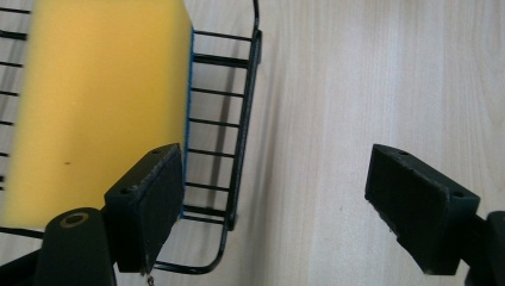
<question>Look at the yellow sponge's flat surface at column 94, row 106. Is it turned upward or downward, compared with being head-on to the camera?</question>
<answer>Up</answer>
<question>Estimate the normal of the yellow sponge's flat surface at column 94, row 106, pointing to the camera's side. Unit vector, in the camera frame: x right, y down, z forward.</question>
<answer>(0.00, -0.14, -0.99)</answer>
